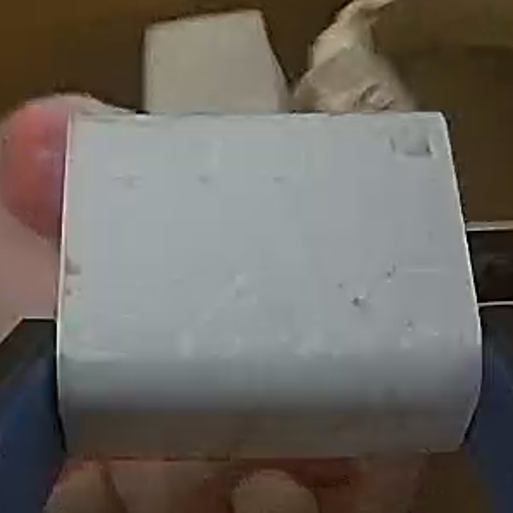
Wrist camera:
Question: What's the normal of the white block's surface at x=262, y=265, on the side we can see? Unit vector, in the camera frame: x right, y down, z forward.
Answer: (0.03, -0.56, -0.83)

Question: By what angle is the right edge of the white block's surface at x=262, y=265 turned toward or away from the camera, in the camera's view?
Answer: away by 2°

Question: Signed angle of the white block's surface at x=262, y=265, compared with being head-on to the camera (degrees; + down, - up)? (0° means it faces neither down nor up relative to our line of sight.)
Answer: -34

